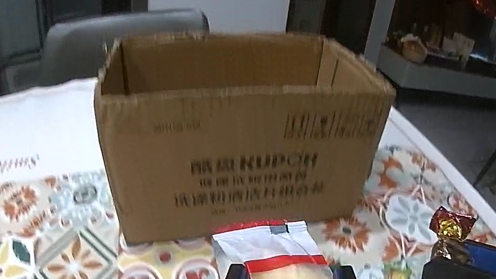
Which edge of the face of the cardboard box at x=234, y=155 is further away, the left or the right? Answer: Right.
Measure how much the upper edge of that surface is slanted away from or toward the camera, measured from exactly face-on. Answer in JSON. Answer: {"direction": "toward", "degrees": 38}
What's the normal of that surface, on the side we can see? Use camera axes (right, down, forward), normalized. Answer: x=0.20, y=0.57, z=-0.80
